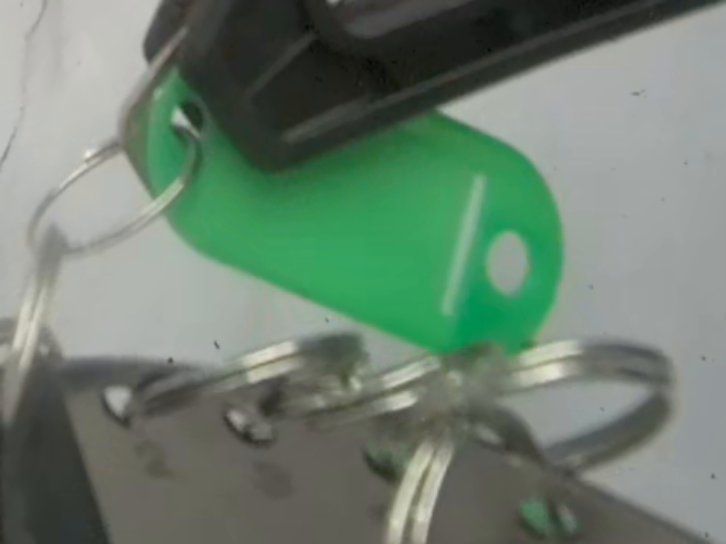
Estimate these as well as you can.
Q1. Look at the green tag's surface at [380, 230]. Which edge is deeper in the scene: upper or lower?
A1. lower

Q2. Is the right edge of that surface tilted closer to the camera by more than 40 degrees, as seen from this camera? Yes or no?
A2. no

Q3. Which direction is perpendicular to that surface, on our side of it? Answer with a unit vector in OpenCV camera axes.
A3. x=0.45, y=0.21, z=-0.87

